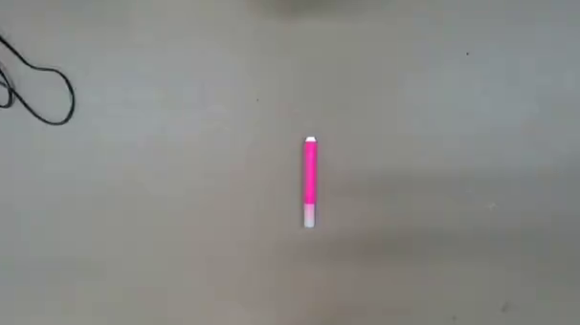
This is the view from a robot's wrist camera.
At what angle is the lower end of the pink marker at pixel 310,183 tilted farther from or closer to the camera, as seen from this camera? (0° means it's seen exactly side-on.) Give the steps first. Ends: lower 309,227; upper 310,137
Axis, upper to lower (right, down, forward): [0.00, 1.00, 0.05]
Result: 6 degrees farther.
